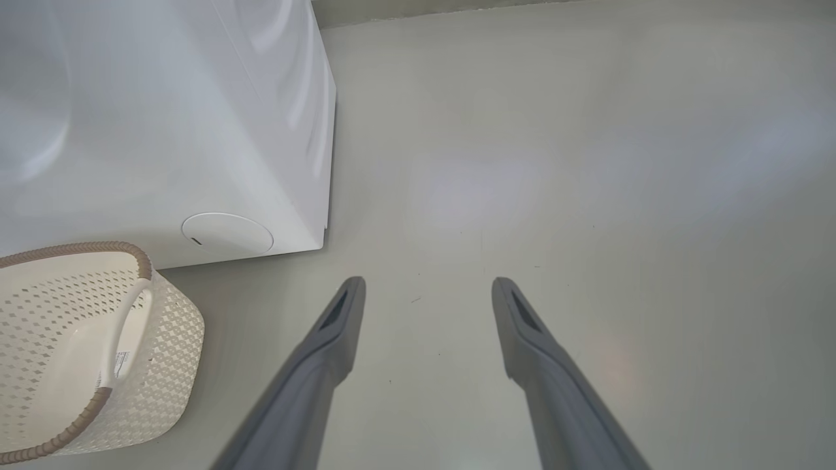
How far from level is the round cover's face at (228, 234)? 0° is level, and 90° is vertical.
89 degrees
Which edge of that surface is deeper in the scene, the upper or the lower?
Lower
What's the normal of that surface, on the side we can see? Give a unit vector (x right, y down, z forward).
x=0.11, y=0.84, z=-0.53
